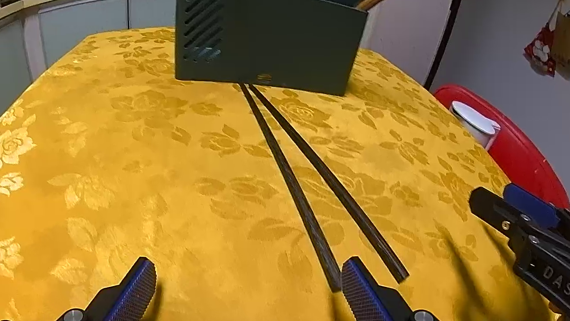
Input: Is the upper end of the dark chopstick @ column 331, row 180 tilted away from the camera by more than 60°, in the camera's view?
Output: no
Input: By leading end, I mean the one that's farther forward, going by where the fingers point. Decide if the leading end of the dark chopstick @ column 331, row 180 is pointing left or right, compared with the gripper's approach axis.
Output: left
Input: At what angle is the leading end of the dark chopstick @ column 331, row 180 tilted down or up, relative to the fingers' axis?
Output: up by 32°
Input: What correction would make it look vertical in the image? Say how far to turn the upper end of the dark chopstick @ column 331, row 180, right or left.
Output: turn it right by 38°
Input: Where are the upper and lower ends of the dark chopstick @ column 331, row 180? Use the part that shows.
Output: column 249, row 85 and column 404, row 280
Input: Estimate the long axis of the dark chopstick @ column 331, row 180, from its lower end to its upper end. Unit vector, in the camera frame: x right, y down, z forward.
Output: (-0.45, -0.62, 0.64)
